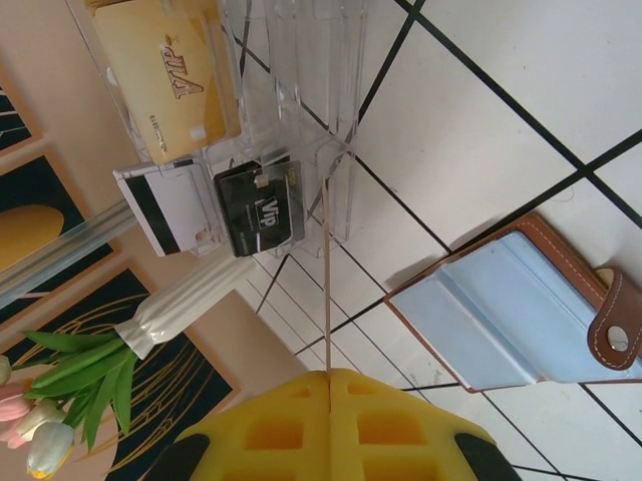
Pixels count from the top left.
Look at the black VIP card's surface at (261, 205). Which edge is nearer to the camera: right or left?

The left edge.

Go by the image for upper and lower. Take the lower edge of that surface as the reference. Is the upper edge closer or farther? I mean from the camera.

Closer.

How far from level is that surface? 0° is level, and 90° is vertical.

63 degrees.

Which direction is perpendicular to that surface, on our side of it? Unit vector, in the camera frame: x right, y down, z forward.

(0.35, 0.73, -0.58)

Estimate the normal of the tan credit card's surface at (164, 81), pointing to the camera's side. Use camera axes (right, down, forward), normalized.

(0.47, 0.70, -0.54)

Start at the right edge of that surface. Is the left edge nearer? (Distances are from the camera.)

Yes.

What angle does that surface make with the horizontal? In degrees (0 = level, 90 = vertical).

71 degrees.

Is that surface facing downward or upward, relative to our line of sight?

Downward.

